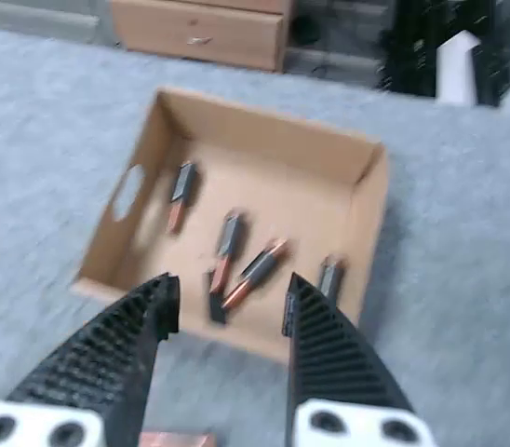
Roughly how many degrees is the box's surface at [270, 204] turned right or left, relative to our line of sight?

3° right.

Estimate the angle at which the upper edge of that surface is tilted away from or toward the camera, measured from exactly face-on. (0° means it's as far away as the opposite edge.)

21° away from the camera.

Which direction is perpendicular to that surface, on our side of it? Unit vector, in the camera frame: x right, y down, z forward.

x=0.02, y=-0.31, z=-0.95

